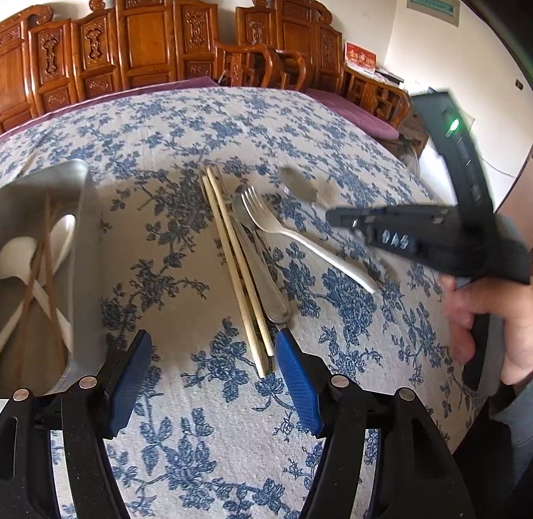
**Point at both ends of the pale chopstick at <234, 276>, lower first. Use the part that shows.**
<262, 377> and <204, 175>

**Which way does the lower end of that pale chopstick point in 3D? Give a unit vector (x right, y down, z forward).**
(0.31, 0.83, -0.47)

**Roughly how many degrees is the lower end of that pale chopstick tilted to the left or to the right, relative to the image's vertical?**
to the right by 16 deg

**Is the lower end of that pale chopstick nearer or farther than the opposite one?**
nearer

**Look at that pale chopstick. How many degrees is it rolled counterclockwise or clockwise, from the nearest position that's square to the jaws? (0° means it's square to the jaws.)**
counterclockwise by 17 deg

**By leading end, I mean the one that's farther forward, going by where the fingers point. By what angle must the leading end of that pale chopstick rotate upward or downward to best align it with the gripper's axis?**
turn it downward by 45 deg

